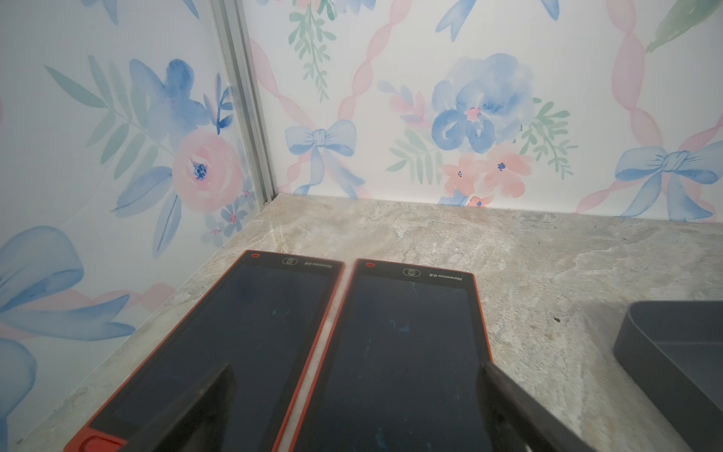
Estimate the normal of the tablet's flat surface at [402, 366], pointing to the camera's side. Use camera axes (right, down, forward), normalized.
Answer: [-0.03, -0.86, -0.51]
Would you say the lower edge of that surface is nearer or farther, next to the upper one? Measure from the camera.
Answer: Nearer.
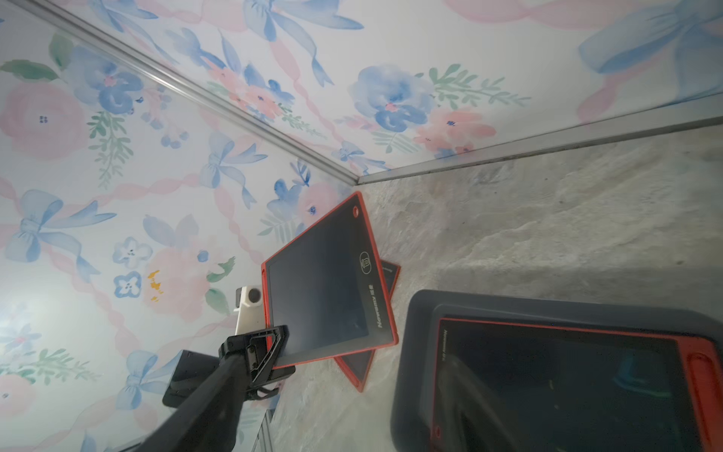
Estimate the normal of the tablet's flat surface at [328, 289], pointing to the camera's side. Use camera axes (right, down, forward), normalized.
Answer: [-0.65, -0.17, -0.74]
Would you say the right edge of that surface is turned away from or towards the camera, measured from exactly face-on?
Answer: Towards the camera.
